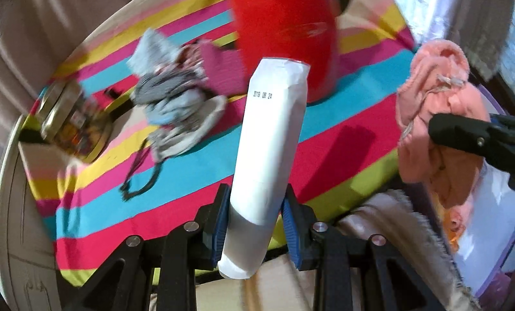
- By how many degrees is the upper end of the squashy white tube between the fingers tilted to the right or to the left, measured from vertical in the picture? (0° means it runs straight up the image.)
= 11 deg to the right
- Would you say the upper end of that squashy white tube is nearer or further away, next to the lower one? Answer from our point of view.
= nearer
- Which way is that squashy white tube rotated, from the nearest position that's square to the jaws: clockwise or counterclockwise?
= clockwise
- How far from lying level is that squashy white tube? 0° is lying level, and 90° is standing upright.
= 31 deg
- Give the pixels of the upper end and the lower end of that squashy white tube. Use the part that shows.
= (283,57) and (239,280)
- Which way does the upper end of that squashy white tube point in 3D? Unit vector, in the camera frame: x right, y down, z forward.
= [0.18, -0.97, -0.19]
